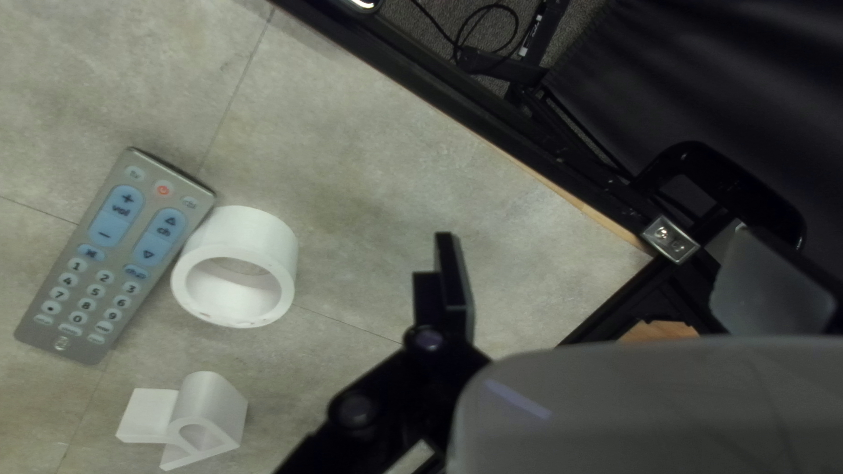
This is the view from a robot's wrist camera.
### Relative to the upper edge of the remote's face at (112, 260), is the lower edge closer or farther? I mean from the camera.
farther

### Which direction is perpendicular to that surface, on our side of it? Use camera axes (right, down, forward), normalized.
x=0.17, y=0.54, z=-0.83

